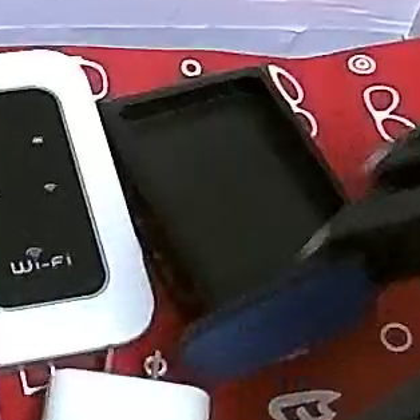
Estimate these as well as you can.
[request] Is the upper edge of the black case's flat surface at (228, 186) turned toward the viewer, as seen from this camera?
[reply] No.
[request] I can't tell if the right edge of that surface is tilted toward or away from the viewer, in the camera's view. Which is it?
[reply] Away from the viewer.
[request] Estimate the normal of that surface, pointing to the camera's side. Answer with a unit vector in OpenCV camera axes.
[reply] [0.18, -0.62, -0.77]
